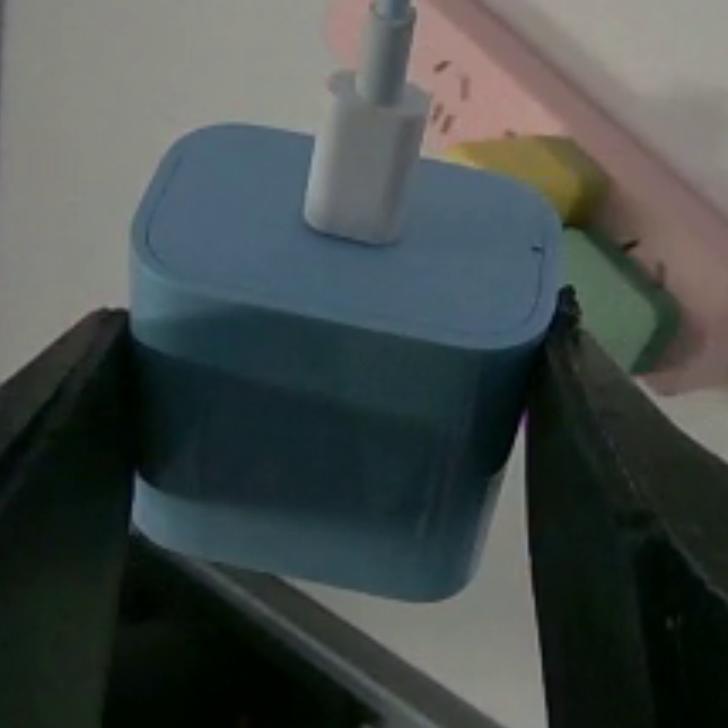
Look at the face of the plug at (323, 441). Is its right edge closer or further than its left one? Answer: Closer.
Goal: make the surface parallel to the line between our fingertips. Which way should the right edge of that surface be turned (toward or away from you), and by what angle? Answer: Turn it 9 degrees away from me.
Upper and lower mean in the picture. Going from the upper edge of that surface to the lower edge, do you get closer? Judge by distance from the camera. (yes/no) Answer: No.
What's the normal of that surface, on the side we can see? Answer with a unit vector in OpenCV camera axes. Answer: x=-0.18, y=0.66, z=-0.73
